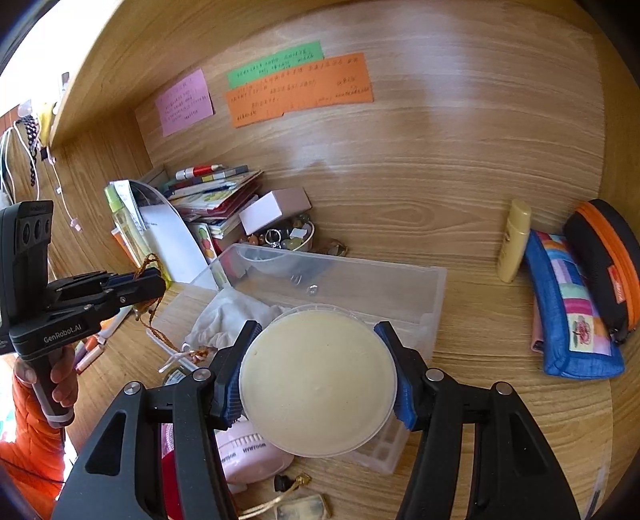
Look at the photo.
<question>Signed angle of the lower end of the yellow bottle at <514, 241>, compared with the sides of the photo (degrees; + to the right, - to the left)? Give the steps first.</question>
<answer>Ends: lower <504, 282>; upper <520, 200>
Result: -11</answer>
